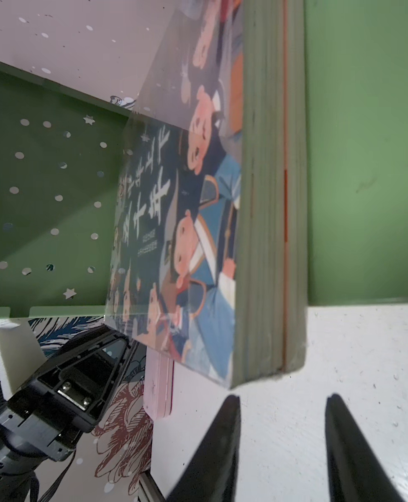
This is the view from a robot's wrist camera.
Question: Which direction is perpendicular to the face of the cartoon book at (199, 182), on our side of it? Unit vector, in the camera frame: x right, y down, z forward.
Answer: x=-0.92, y=-0.10, z=-0.38

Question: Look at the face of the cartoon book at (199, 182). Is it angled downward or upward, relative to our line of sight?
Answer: Upward.

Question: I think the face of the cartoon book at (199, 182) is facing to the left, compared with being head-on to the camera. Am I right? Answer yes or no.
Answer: Yes.

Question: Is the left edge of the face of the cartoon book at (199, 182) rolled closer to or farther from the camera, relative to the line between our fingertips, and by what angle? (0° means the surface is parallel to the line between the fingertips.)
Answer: 52 deg farther from the camera.

